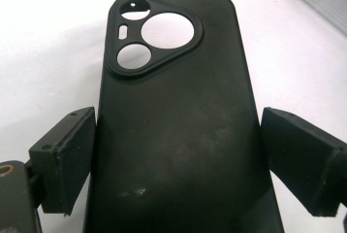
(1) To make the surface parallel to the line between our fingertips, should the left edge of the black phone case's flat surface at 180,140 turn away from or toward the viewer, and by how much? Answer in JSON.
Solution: {"turn": "toward", "degrees": 3}
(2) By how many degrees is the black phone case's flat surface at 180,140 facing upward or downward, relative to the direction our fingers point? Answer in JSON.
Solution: {"direction": "up", "degrees": 40}
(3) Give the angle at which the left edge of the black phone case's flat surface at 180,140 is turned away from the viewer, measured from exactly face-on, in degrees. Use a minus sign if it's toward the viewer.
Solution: -4
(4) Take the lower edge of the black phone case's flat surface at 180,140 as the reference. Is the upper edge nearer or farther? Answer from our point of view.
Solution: farther
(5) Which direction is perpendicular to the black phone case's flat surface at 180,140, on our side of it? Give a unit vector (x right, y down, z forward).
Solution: [0.03, -0.37, -0.93]
